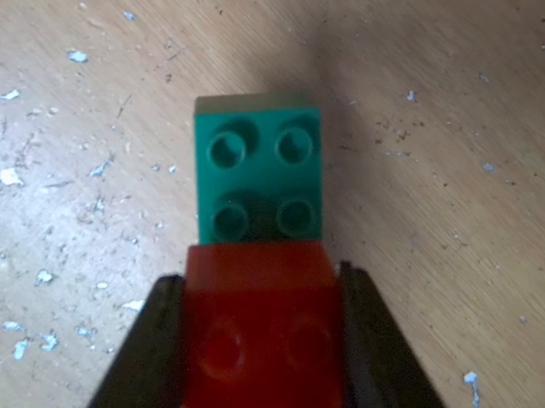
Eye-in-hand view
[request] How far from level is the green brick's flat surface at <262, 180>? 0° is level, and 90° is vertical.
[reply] 10°
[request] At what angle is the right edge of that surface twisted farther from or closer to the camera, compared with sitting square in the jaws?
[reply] 1° farther from the camera
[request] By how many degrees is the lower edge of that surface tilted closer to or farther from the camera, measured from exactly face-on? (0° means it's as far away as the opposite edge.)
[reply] 12° farther from the camera
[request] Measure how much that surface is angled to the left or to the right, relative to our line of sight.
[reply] 3° to the right
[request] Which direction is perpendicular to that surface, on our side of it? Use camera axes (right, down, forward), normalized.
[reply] [0.08, 0.26, -0.96]
